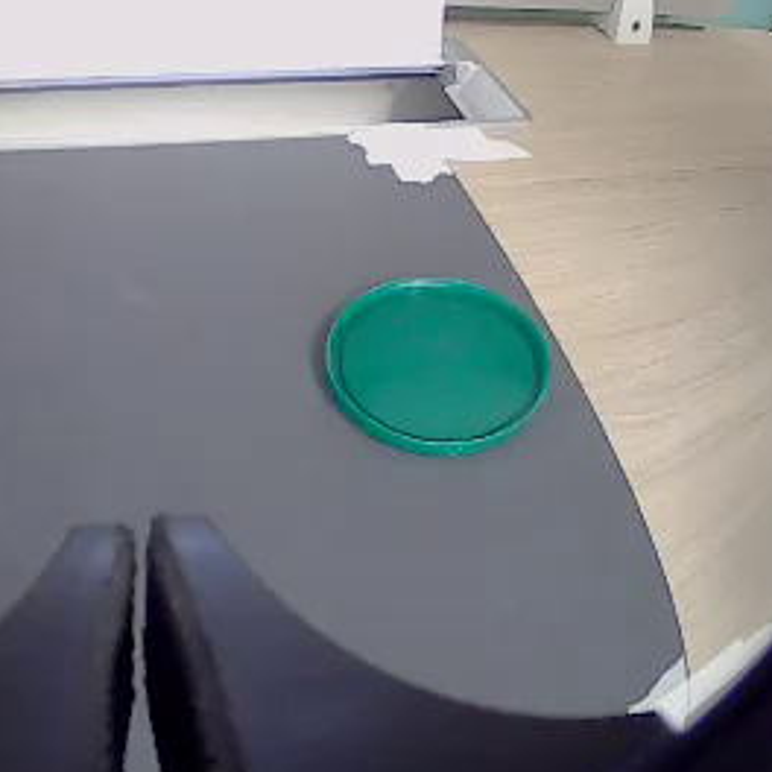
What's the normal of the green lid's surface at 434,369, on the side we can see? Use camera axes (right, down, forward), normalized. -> [0.17, -0.65, -0.74]
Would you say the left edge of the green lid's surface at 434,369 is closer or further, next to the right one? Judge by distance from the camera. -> closer
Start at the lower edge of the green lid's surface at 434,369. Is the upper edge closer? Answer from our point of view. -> nope
